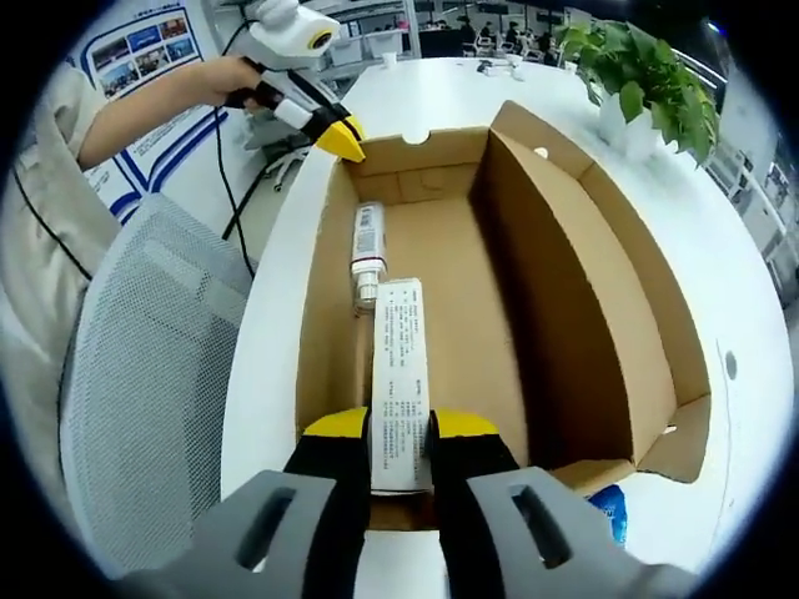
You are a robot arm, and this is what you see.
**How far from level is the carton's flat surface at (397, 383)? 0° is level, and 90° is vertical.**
7 degrees

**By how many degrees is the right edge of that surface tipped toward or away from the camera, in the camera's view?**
5 degrees toward

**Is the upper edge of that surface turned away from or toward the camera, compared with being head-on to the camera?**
away

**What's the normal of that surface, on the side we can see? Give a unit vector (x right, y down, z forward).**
(-0.08, -0.59, -0.80)

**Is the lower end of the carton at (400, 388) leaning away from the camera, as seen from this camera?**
no

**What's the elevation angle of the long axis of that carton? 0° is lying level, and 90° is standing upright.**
6 degrees

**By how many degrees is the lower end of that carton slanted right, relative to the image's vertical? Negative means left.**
0

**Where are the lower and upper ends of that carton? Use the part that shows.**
(400, 496) and (399, 278)

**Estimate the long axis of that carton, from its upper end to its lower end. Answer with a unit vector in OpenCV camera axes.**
(0.00, 0.80, -0.59)

